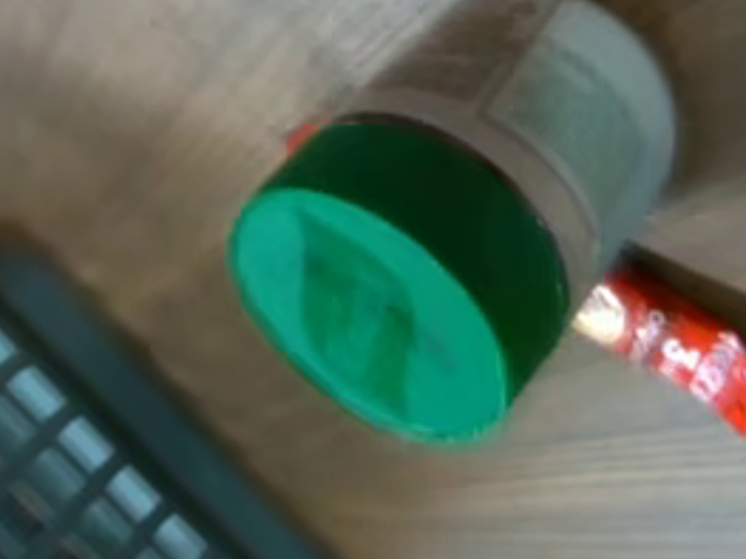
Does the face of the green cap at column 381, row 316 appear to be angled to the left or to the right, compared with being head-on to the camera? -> To the left.
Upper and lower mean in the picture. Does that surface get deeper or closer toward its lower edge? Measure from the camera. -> Deeper.
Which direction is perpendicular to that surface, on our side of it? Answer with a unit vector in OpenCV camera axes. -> x=-0.54, y=0.64, z=-0.54
